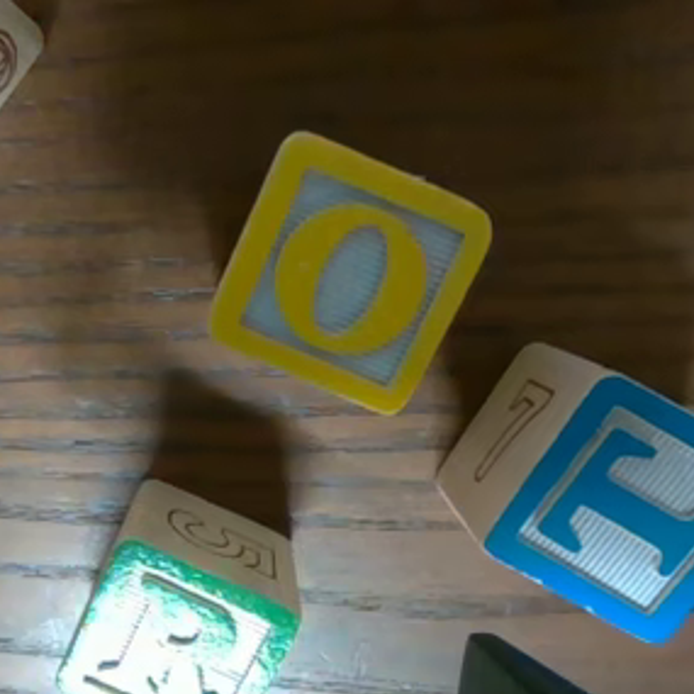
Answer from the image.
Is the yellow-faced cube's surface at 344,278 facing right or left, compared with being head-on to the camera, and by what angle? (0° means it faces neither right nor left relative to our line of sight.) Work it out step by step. Normal (right, down, forward): (0.11, 0.13, -0.99)
Result: Right by 6°.
